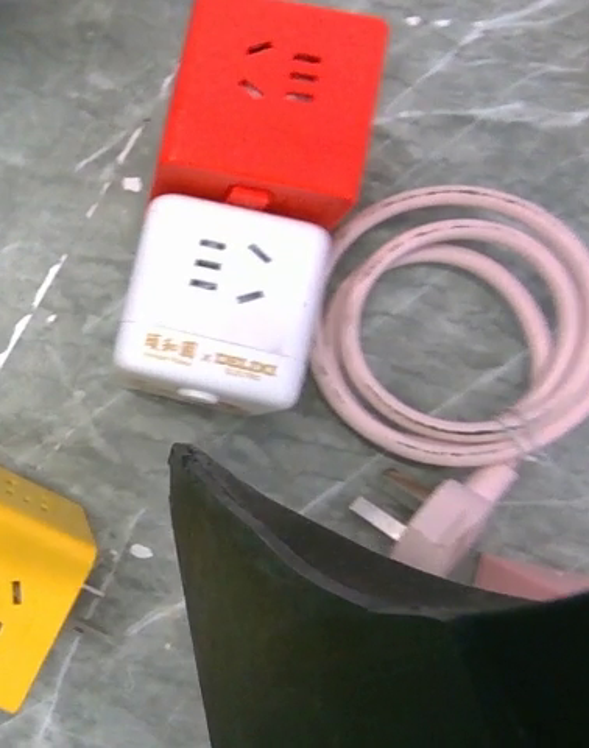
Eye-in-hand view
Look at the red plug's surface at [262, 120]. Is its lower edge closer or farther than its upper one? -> Closer.
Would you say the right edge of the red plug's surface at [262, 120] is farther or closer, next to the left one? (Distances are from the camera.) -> Farther.
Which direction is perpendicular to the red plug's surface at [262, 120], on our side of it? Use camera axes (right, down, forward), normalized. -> [0.29, -0.09, -0.95]
